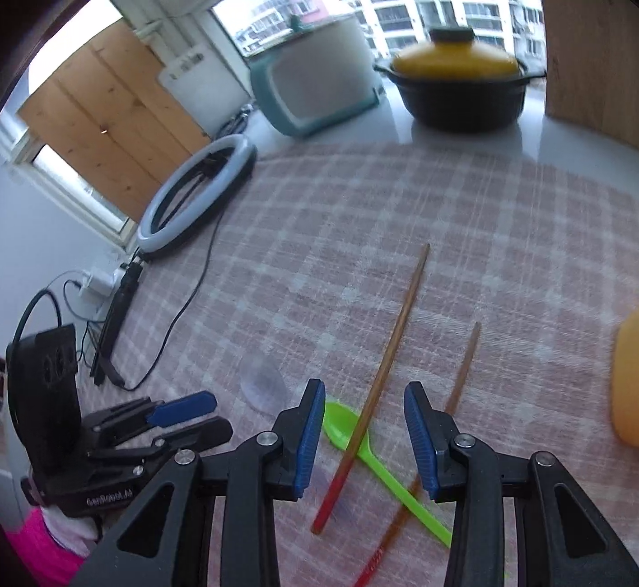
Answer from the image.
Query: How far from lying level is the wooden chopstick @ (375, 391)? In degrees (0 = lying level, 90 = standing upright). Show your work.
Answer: Ends: upper (427, 243); lower (314, 533)
Axis, lower to upper (right, down, forward): (0.40, -0.87, 0.28)
Up: (-0.42, -0.43, -0.80)
Result: 1 degree
